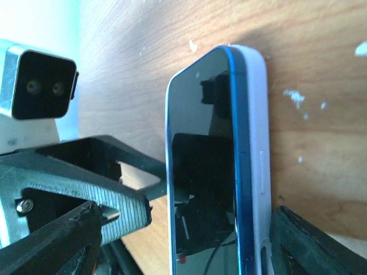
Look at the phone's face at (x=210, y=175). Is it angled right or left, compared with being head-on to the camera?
left
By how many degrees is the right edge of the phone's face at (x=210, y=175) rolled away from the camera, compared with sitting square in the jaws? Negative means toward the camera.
-59
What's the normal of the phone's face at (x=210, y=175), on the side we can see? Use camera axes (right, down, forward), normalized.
(-0.87, 0.04, -0.49)
